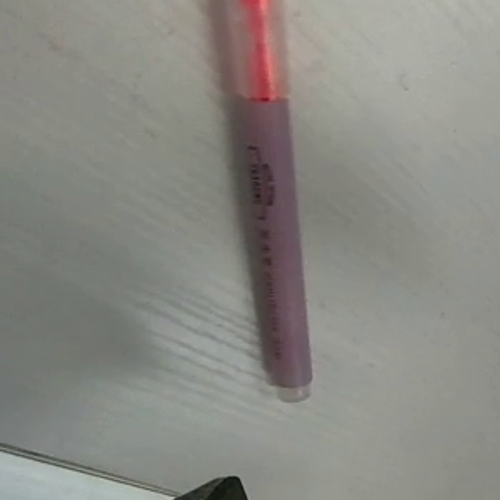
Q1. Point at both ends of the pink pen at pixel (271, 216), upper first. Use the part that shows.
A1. (249, 0) and (291, 401)

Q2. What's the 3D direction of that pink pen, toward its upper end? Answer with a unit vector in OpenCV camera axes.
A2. (-0.09, -0.95, -0.29)

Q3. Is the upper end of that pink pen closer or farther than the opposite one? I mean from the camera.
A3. Closer.

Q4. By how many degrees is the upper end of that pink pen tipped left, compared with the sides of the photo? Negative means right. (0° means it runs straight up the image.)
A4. 6

